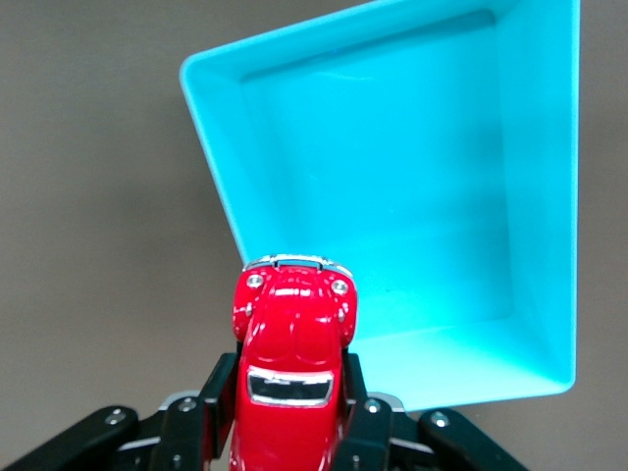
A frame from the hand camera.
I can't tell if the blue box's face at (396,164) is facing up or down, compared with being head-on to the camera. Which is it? down
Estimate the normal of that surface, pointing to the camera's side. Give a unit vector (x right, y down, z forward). (-0.05, 0.38, -0.92)
